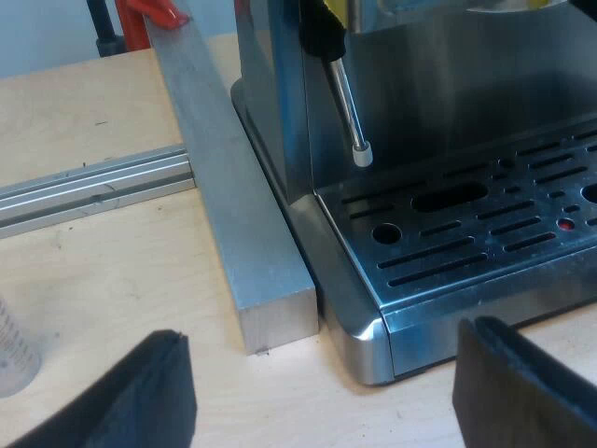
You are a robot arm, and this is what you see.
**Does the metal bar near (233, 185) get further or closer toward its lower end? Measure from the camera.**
Closer

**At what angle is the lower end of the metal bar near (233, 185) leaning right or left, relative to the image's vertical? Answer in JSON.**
{"direction": "right", "degrees": 21}

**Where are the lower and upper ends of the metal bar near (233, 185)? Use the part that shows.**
(293, 342) and (166, 13)

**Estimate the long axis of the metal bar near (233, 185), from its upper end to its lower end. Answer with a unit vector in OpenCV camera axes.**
x=0.31, y=0.65, z=-0.69

